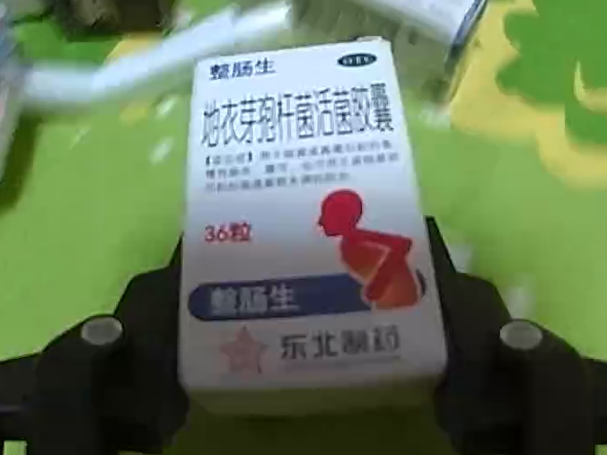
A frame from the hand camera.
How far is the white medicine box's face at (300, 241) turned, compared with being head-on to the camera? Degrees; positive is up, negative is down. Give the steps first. Normal (right, down, forward): x=-0.07, y=-0.37, z=-0.93
Result: 20
